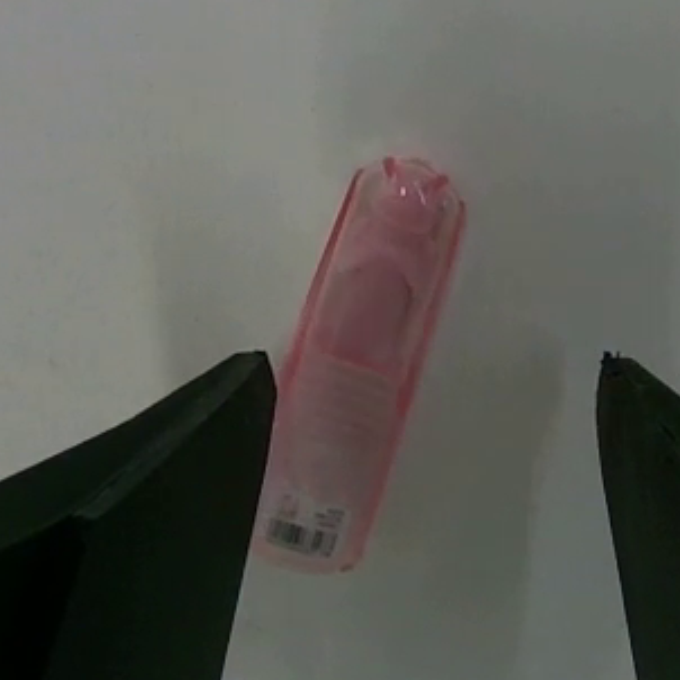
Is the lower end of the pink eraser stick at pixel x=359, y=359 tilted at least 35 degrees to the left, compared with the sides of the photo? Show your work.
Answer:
Ends: lower x=292, y=567; upper x=423, y=162
Result: Nope
